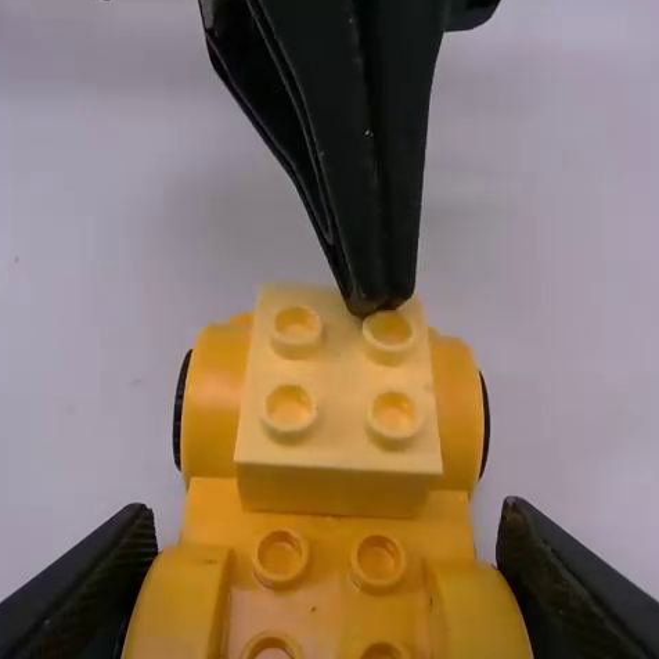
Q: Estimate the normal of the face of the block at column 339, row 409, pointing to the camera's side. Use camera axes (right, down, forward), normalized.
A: (0.04, -0.50, -0.86)
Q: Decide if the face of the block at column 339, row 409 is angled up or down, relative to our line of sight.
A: Up
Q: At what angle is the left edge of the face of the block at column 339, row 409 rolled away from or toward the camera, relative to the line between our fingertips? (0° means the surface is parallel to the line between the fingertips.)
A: 2 degrees toward the camera
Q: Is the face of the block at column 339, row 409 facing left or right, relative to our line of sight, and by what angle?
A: 4 degrees right
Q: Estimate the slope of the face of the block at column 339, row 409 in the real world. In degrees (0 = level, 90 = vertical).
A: 11 degrees
